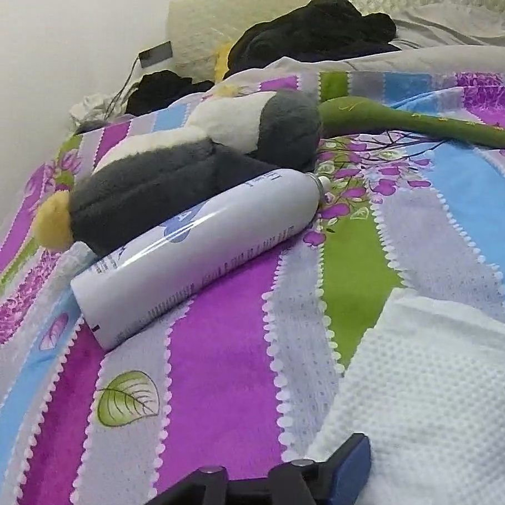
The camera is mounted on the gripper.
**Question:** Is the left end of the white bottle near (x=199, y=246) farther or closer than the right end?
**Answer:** Closer

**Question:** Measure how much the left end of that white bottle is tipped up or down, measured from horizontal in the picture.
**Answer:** Down by 32 degrees

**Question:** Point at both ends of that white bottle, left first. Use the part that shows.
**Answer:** (x=87, y=324) and (x=320, y=180)

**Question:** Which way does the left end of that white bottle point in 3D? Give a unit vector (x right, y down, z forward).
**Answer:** [-0.80, 0.47, -0.37]

